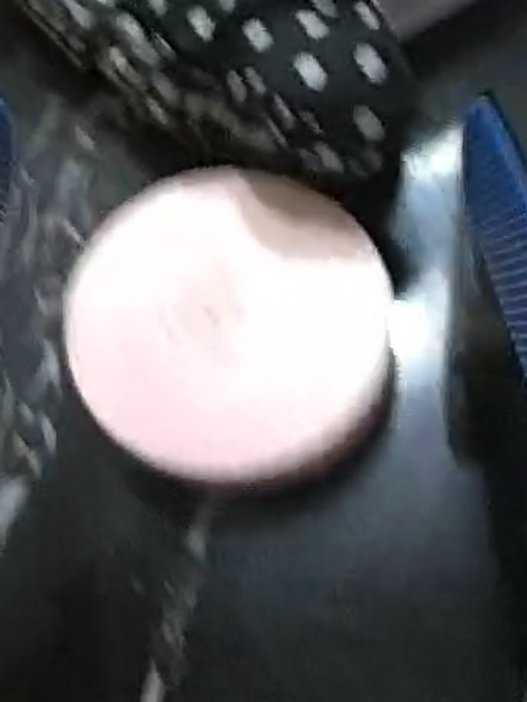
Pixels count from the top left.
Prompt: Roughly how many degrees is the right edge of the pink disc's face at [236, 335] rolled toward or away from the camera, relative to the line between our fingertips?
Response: toward the camera by 10 deg

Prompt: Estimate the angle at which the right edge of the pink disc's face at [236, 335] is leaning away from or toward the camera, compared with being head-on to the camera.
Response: toward the camera by 10 deg

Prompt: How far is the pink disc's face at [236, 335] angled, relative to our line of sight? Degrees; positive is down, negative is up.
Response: -17

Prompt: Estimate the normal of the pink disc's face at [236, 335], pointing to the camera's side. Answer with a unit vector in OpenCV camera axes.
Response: [-0.14, -0.27, -0.95]

